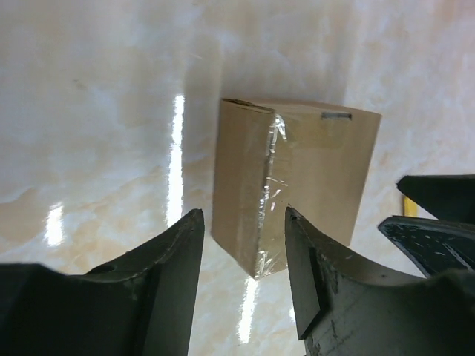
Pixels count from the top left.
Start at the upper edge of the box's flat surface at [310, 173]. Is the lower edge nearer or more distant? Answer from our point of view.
more distant
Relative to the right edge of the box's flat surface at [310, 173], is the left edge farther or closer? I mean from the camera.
closer
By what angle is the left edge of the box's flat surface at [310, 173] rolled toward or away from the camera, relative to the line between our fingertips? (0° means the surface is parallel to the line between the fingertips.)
toward by 34 degrees
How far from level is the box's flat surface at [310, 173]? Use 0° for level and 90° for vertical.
1 degree
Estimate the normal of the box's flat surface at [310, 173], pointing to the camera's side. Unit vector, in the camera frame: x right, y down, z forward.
x=0.54, y=0.32, z=-0.78
